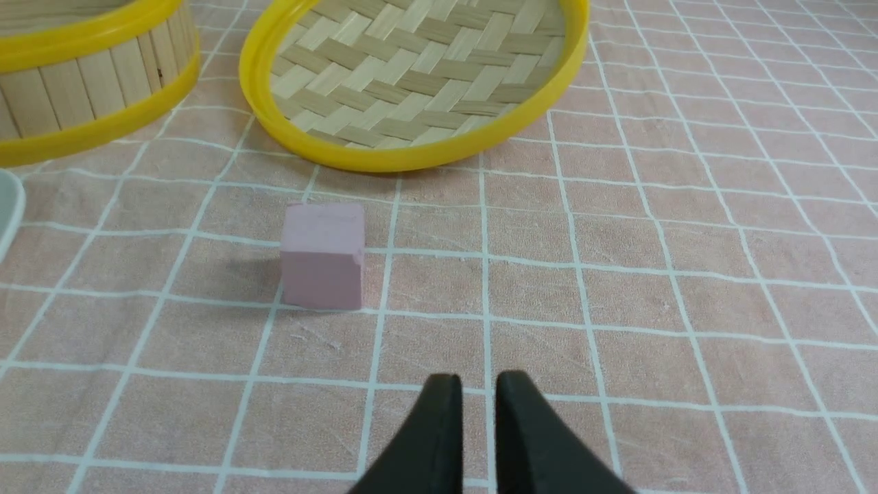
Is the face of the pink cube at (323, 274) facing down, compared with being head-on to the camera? Yep.
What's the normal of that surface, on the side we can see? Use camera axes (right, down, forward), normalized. x=0.00, y=0.66, z=-0.75
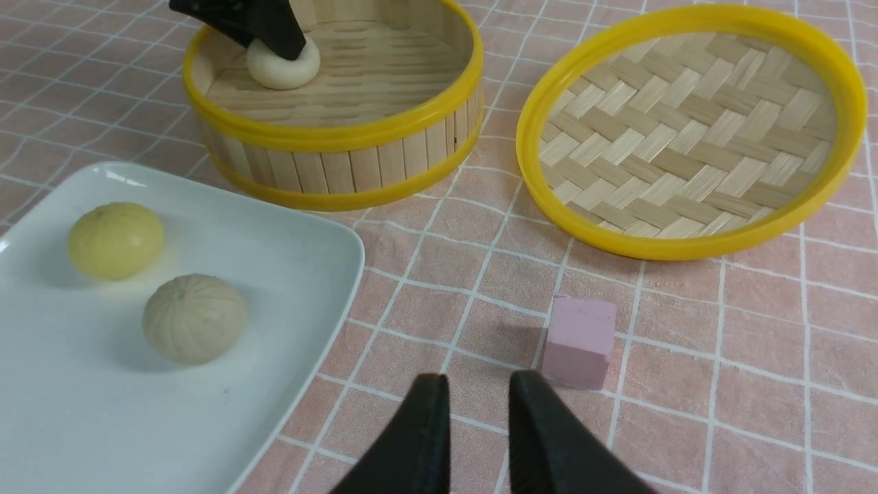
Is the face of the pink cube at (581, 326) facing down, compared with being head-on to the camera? Nope.
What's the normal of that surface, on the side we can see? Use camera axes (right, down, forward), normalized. x=-0.04, y=-0.67, z=-0.74
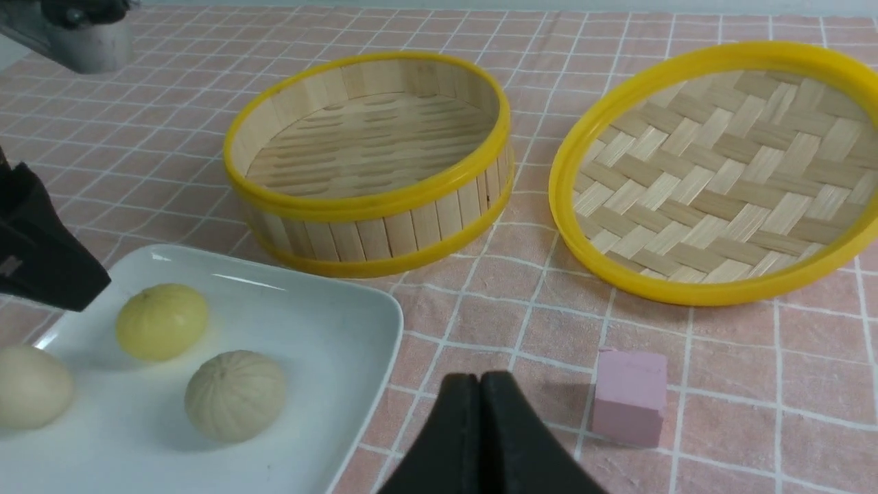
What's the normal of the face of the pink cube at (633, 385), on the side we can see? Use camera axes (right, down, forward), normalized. x=-0.13, y=-0.75, z=-0.65
